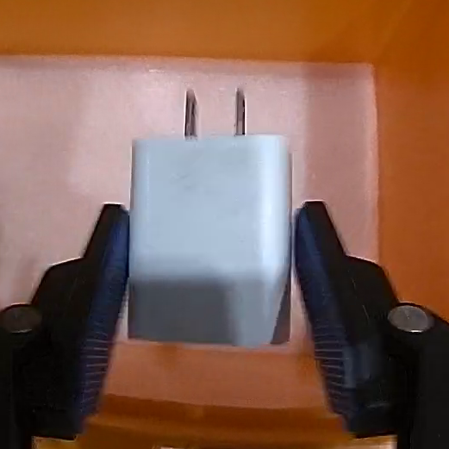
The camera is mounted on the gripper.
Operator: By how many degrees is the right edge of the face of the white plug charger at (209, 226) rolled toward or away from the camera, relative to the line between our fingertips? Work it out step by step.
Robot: Normal (right, down, forward): x=-0.06, y=-0.06, z=-1.00
Line between the fingertips: x=1.00, y=0.00, z=0.03
Result: toward by 5 degrees
